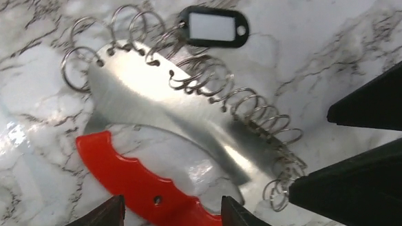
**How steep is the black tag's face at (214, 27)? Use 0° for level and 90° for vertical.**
0 degrees

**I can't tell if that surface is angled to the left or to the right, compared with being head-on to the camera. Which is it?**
right

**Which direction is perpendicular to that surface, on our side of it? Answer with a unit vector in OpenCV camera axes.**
x=0.34, y=-0.05, z=-0.94

